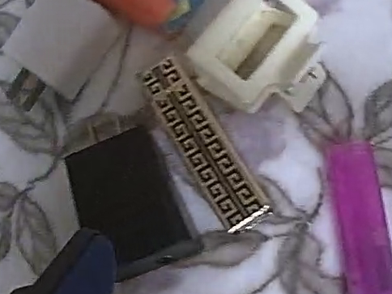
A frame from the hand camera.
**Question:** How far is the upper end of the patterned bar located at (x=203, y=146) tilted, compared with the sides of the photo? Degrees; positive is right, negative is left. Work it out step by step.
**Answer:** Ends: upper (x=157, y=63); lower (x=251, y=227)
Result: -29

